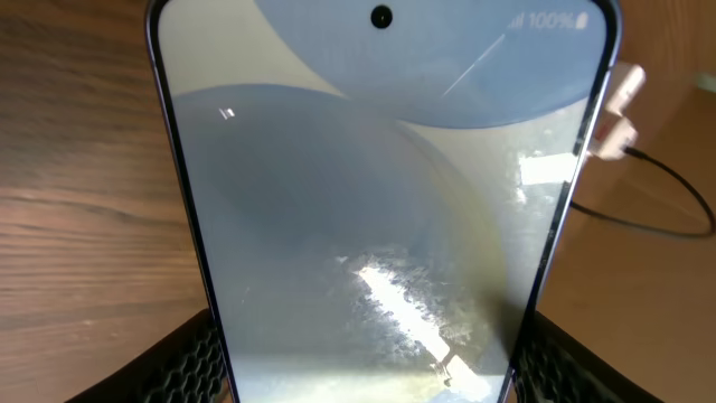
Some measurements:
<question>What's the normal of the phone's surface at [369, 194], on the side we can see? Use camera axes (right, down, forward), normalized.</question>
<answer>x=-0.03, y=0.45, z=-0.89</answer>
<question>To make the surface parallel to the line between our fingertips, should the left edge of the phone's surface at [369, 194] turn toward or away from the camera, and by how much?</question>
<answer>Turn it toward the camera by 1 deg.</answer>
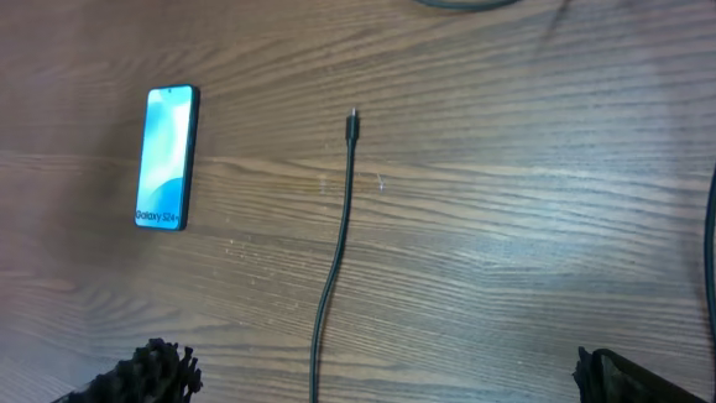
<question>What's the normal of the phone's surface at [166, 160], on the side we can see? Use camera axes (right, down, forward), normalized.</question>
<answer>x=-0.47, y=-0.11, z=-0.88</answer>
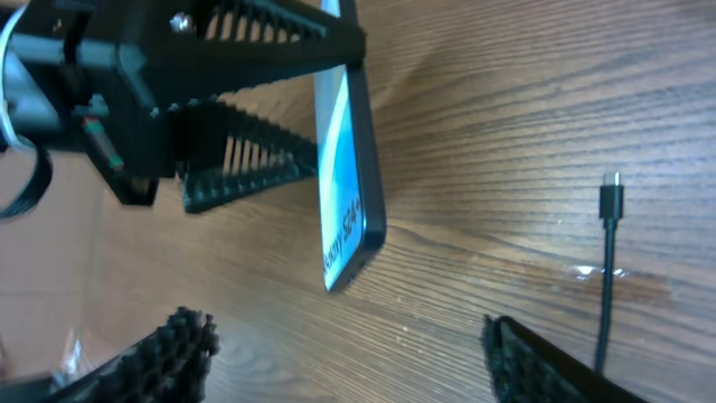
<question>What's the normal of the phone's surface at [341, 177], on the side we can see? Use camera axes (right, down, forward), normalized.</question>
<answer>x=-0.96, y=0.00, z=-0.28</answer>
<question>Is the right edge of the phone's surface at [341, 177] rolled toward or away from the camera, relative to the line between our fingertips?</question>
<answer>Toward the camera.</answer>
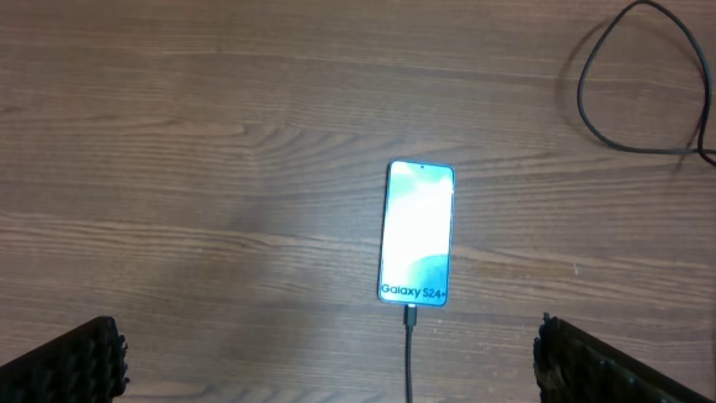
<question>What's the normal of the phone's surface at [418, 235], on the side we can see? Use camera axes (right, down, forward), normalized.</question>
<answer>x=0.12, y=-0.14, z=-0.98</answer>
